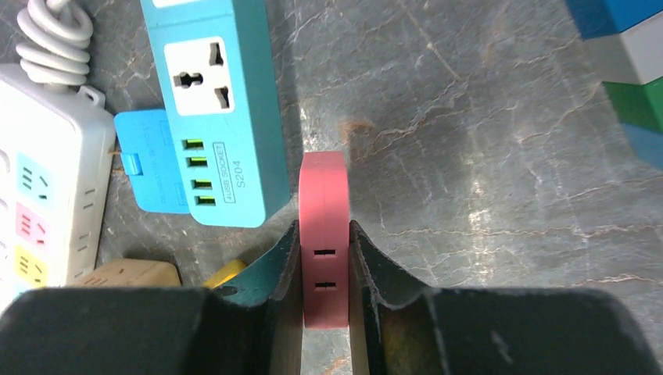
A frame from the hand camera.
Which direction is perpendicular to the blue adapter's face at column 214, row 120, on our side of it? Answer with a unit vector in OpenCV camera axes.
(-0.29, 0.32, -0.90)
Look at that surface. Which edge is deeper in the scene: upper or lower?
Lower.
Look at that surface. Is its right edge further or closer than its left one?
Closer.
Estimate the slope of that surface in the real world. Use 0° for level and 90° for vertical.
0 deg.
